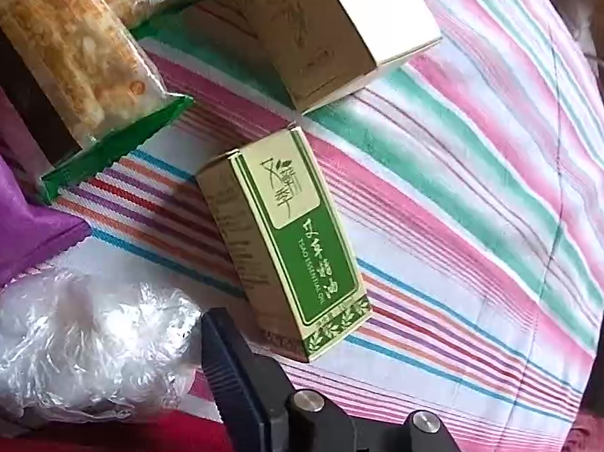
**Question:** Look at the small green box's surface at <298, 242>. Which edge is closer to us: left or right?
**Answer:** the left edge

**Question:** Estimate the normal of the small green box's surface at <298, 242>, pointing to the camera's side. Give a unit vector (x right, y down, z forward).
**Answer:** x=0.49, y=-0.04, z=-0.87

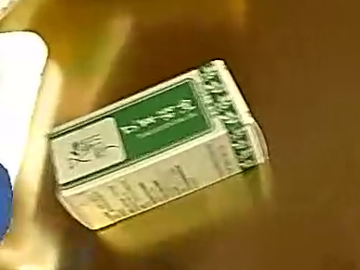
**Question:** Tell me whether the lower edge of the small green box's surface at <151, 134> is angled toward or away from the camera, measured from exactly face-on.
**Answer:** toward the camera

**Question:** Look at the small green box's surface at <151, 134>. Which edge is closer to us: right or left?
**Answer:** the right edge

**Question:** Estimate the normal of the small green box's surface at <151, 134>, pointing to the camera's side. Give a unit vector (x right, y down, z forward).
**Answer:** x=-0.26, y=-0.50, z=-0.83

